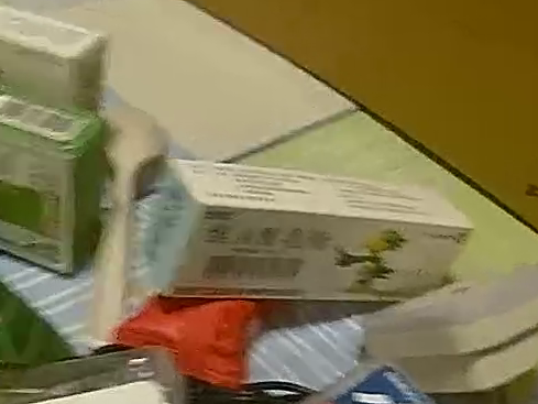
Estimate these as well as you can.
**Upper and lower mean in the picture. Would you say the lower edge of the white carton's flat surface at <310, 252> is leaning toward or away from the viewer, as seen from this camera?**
away

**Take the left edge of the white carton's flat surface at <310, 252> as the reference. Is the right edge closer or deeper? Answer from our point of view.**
deeper

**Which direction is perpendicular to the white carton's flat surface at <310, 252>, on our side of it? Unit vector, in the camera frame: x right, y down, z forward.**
x=0.44, y=0.56, z=-0.70

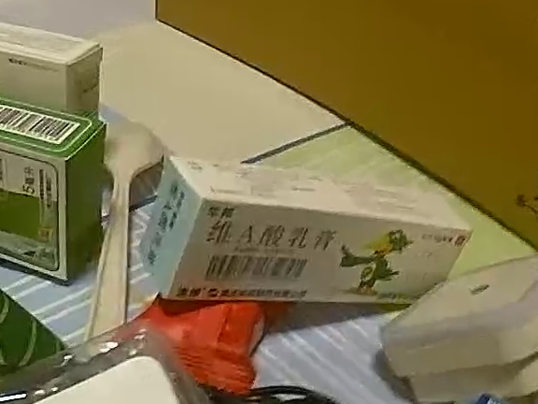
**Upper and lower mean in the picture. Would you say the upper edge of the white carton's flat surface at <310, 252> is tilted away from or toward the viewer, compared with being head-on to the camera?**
toward

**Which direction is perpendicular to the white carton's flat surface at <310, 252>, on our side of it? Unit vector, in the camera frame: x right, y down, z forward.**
x=0.46, y=0.54, z=-0.71

